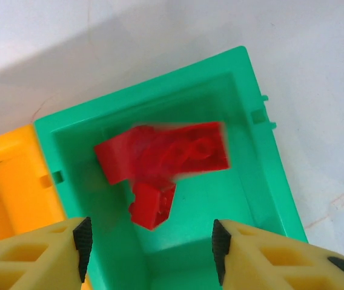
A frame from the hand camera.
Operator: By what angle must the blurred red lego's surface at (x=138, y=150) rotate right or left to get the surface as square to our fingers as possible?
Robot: turn it right by 15 degrees
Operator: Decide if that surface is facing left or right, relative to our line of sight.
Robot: left
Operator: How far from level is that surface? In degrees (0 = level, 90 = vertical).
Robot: 7 degrees
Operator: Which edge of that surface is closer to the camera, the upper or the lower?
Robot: the upper edge
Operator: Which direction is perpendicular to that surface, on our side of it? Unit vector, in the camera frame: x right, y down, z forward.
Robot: (-0.17, 0.13, -0.98)
